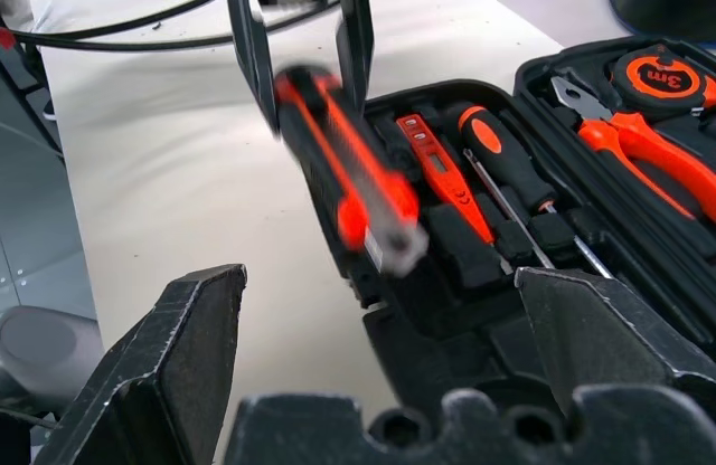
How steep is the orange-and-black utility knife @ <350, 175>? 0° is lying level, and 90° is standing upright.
3°
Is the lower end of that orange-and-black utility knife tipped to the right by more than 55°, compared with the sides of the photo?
no
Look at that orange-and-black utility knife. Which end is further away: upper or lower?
upper
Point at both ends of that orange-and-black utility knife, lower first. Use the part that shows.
<410, 272> and <286, 69>
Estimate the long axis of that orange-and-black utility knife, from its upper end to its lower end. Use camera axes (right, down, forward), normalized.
[0.38, 0.68, -0.62]
